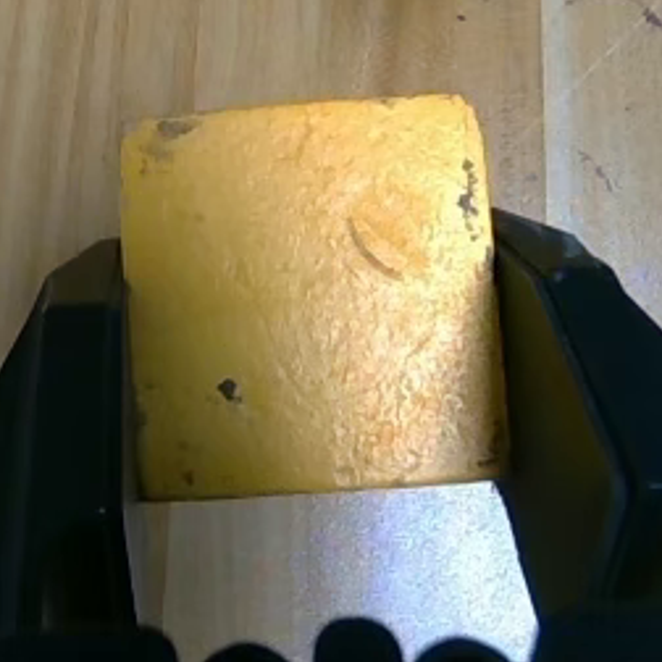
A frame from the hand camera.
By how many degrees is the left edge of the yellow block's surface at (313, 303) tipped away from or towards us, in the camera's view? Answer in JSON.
{"direction": "towards", "degrees": 1}
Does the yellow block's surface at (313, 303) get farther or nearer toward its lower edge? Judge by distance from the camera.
nearer
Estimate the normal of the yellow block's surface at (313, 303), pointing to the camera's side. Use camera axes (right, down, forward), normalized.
x=0.03, y=-0.12, z=-0.99
